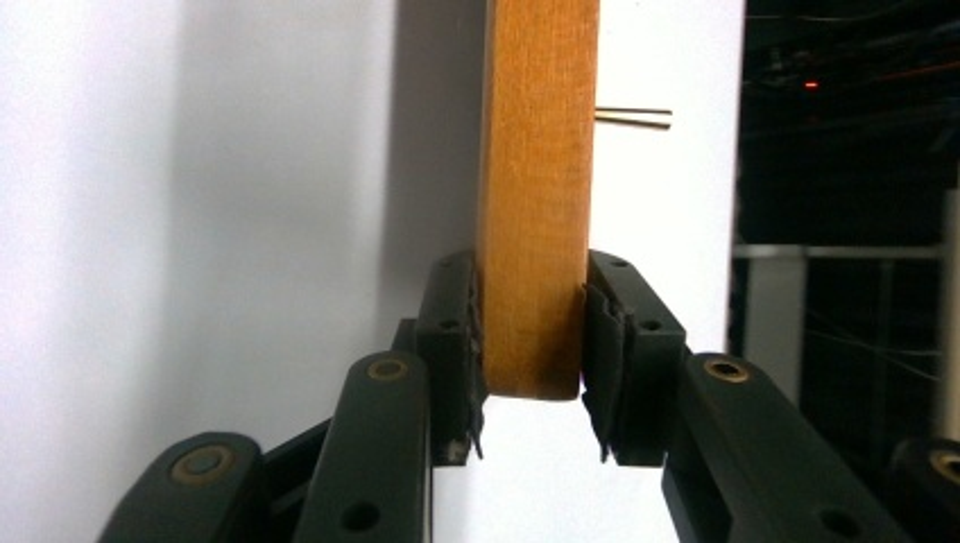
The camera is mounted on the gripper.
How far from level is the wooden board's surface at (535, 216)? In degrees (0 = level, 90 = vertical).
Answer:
45°
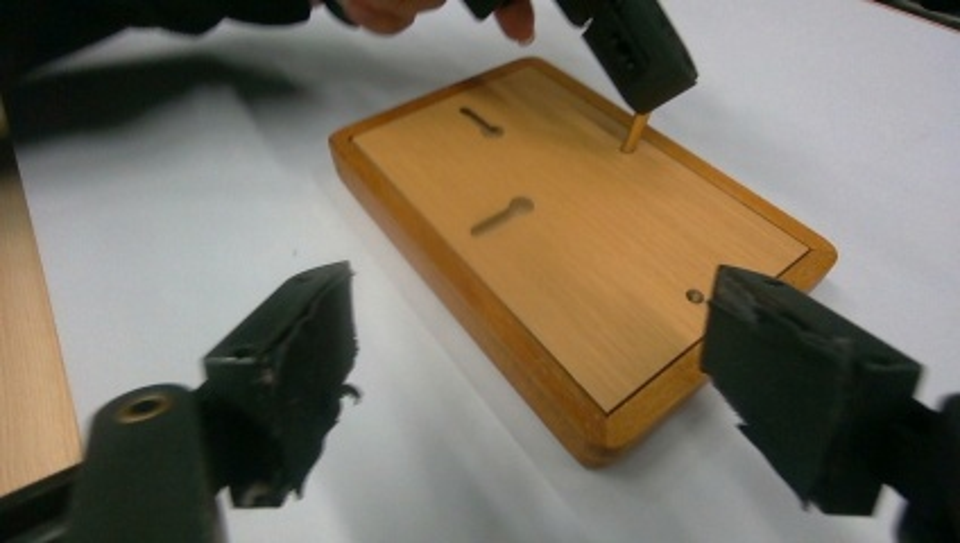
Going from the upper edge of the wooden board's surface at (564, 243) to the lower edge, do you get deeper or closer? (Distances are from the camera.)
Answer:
Closer
